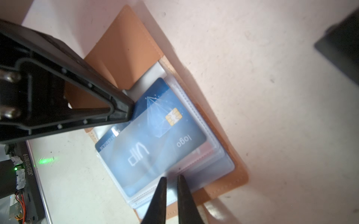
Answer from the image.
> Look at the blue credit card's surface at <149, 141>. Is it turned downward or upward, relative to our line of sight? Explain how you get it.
Normal (right, down, forward): [-0.31, 0.08, -0.95]
Result: Down
